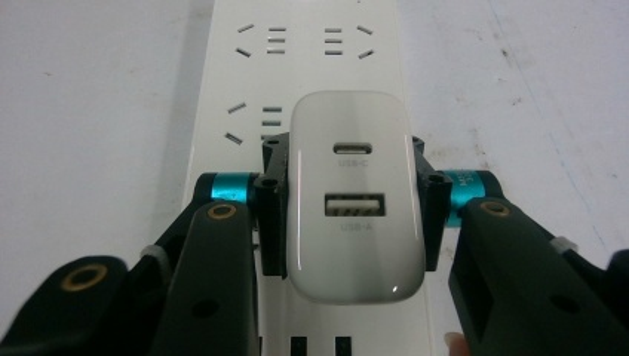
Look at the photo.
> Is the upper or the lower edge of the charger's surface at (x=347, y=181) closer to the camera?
the lower edge
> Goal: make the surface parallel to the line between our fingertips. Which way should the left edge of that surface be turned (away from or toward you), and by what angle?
turn it 3 deg toward me
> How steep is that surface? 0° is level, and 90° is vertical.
6 deg
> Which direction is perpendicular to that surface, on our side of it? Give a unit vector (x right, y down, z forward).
x=-0.04, y=-0.27, z=-0.96
